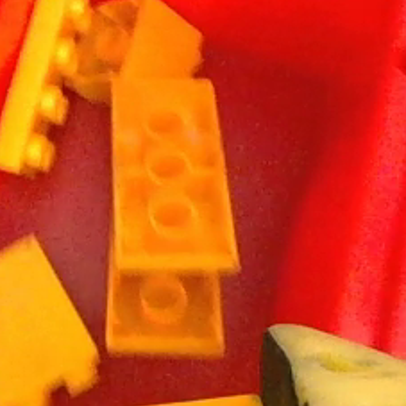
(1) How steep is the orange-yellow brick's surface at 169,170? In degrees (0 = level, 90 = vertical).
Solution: 11°
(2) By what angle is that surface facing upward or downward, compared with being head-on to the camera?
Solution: upward by 26°
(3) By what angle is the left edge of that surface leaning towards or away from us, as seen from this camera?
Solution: towards us by 6°
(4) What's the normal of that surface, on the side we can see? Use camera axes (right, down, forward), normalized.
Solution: x=0.14, y=-0.39, z=-0.91
